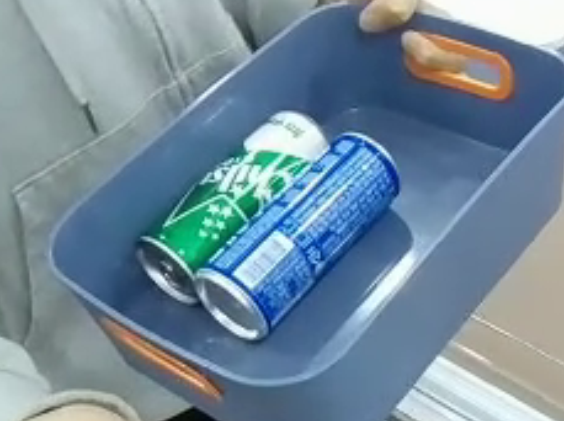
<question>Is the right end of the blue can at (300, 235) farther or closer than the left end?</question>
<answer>Farther</answer>
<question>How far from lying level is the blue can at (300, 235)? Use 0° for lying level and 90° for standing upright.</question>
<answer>2°</answer>
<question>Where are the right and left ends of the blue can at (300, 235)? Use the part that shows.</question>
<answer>(386, 152) and (217, 320)</answer>
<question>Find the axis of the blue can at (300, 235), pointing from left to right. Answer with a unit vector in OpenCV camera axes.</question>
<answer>(0.63, -0.61, 0.48)</answer>
